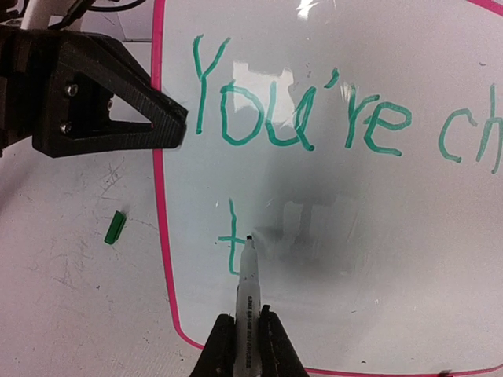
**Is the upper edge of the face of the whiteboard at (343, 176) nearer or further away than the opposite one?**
nearer

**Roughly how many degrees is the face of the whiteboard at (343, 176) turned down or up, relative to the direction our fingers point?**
up by 3°

